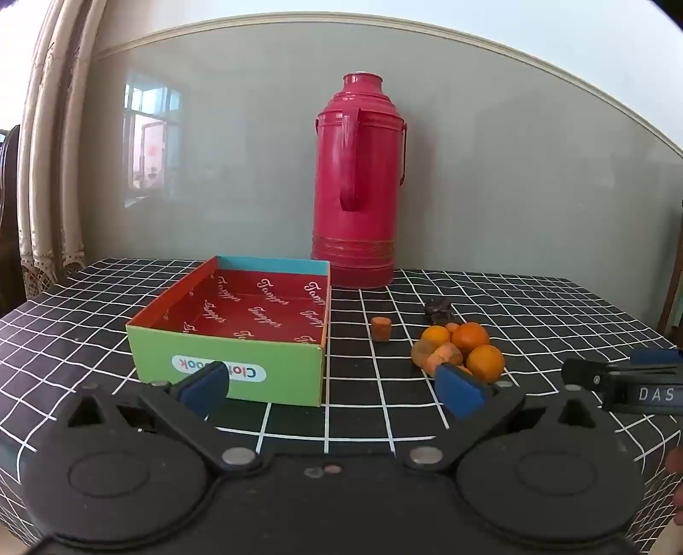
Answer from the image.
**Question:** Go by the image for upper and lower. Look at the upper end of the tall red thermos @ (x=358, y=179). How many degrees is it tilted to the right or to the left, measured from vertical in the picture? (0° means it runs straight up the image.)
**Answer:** To the right by 4°

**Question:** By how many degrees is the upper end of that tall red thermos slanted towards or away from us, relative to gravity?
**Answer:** Towards us by 1°

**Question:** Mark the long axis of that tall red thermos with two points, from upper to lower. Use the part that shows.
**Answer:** (x=364, y=72) and (x=350, y=287)

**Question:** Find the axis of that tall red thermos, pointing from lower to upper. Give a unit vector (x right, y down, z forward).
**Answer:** x=0.06, y=-0.94, z=-0.32

